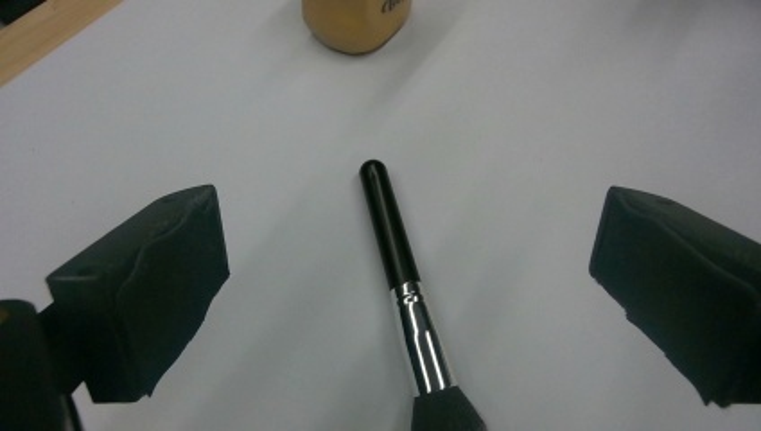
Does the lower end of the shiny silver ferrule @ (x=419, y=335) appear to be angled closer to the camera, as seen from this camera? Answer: yes
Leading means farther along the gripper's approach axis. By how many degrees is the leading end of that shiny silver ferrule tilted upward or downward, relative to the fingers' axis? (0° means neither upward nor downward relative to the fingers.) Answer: 44 deg up
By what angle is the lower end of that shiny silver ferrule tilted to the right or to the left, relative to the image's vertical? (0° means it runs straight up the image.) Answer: 15 deg right
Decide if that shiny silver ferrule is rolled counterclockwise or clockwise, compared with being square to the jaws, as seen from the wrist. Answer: CCW
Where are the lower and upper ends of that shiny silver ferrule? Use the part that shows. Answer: (x=434, y=391) and (x=404, y=283)
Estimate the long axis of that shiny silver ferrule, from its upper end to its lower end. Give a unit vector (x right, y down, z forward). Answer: (0.23, 0.86, -0.46)
